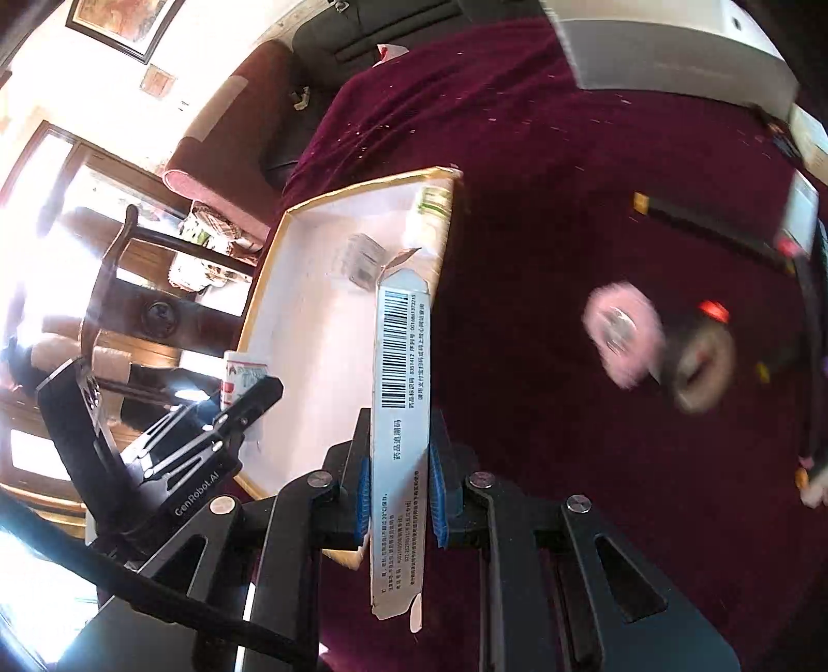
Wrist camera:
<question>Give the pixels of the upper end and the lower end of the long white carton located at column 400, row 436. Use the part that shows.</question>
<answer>column 407, row 248 and column 392, row 620</answer>
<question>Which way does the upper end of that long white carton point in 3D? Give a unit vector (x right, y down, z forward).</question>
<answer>x=0.03, y=-0.97, z=0.24</answer>
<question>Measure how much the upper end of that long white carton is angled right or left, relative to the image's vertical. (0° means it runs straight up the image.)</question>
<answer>2° right</answer>
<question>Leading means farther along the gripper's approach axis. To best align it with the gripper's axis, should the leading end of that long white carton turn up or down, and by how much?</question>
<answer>turn it 62° down</answer>
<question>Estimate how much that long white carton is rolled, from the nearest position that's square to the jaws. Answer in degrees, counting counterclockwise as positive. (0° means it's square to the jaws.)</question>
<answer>-2</answer>
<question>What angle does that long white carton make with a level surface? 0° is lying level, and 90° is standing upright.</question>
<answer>2°</answer>
